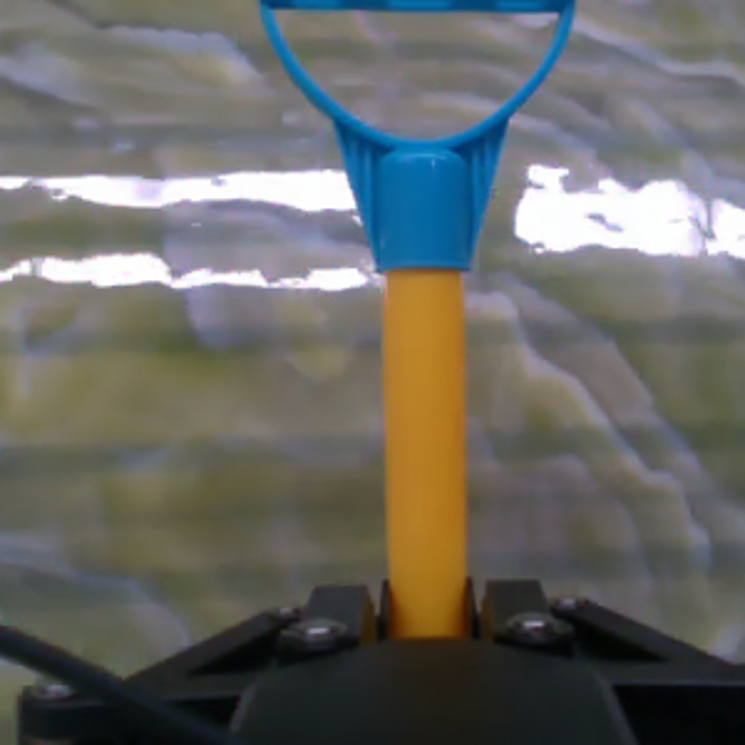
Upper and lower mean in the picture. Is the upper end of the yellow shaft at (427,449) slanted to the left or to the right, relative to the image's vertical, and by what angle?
2 deg to the left
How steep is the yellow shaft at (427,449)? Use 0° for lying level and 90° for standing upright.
21 deg
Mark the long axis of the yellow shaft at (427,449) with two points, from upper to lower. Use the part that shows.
(421,271) and (432,637)
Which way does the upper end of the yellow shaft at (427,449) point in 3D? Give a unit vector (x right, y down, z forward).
[-0.03, -1.00, 0.01]
